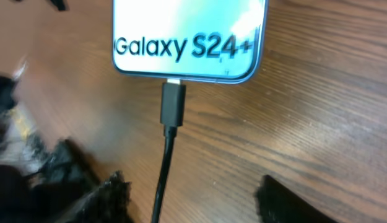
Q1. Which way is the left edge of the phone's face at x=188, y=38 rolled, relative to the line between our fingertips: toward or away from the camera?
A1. away

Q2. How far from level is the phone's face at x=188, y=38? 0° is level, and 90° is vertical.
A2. 17°

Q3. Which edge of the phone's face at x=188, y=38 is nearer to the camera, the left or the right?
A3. right

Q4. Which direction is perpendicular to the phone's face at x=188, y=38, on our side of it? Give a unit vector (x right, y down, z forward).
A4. x=-0.42, y=0.10, z=-0.90

